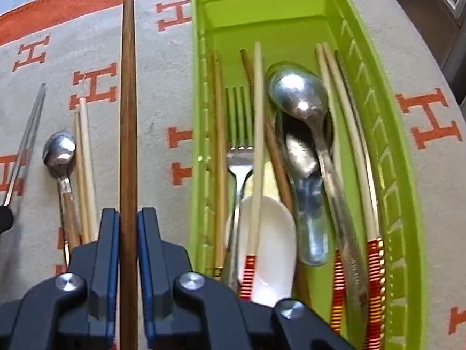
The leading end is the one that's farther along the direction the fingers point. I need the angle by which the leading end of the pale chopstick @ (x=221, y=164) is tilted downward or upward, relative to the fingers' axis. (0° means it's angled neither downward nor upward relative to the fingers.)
45° up

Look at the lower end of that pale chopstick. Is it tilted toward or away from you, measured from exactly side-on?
toward

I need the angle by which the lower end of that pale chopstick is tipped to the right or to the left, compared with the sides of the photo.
1° right

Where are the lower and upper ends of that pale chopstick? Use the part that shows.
(x=218, y=278) and (x=215, y=50)

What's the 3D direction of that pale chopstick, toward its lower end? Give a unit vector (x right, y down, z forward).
(0.03, 0.92, -0.39)

